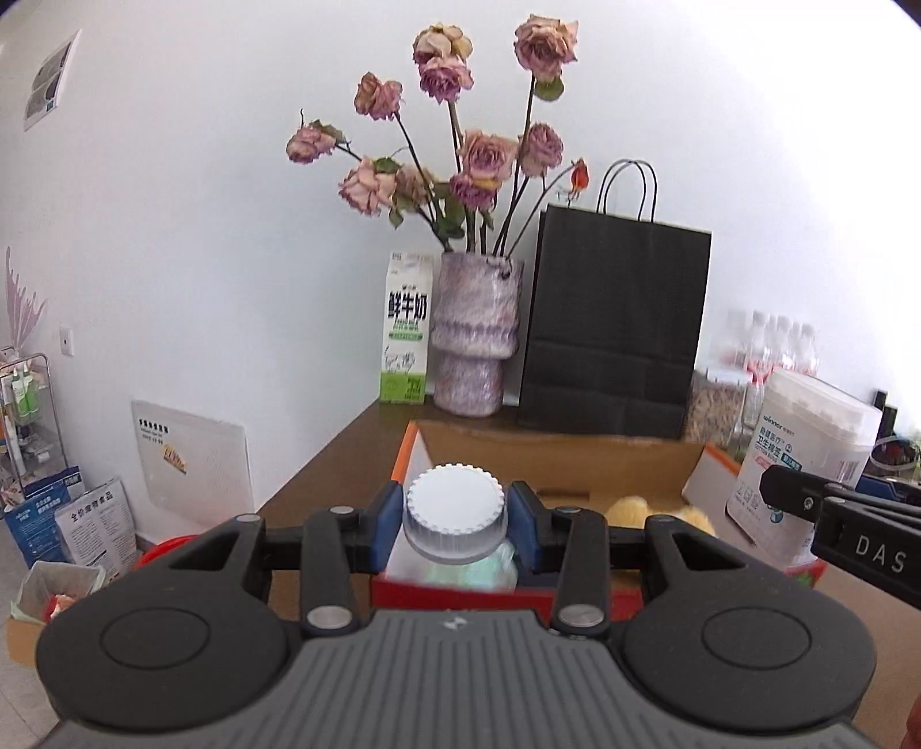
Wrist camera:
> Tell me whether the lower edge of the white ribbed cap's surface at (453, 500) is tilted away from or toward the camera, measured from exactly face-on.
toward
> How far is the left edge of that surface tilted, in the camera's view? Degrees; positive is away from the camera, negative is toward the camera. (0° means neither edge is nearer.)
5
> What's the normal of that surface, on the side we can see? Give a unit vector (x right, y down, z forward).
(-0.06, -0.85, -0.53)
